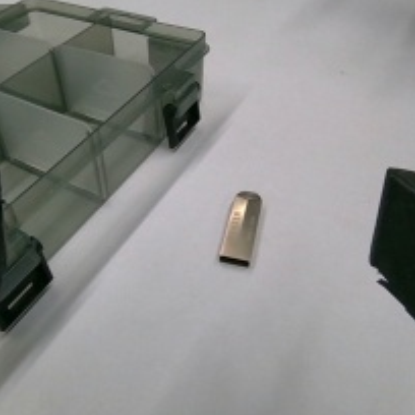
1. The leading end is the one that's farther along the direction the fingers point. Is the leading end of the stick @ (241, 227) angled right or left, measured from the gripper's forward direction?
right
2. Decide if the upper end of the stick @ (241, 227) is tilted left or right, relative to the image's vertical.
right
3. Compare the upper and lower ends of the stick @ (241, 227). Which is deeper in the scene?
upper
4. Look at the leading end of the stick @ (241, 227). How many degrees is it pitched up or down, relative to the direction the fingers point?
up by 29 deg
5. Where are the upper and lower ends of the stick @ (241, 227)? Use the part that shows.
(249, 191) and (234, 264)
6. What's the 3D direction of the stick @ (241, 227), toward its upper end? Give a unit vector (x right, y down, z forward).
(0.20, -0.72, 0.66)
